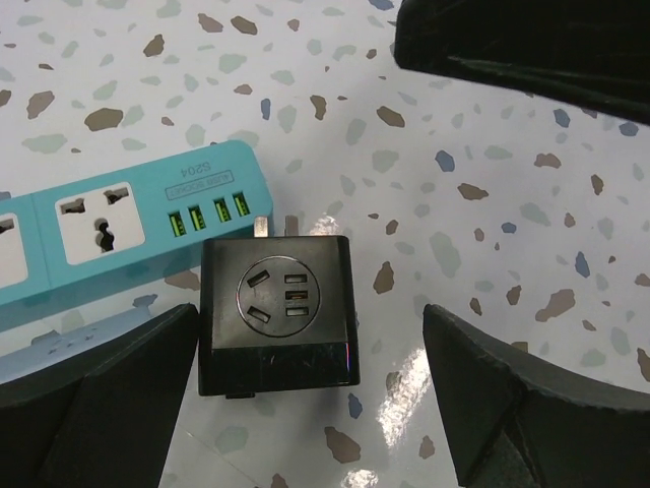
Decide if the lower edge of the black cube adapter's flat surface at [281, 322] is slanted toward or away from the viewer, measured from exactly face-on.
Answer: toward the viewer
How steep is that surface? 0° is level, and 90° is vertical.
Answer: 2°
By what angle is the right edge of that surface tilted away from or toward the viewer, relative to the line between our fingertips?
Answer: 8° away from the viewer
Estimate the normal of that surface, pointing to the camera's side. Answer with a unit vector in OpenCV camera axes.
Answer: (0.14, -0.35, -0.92)
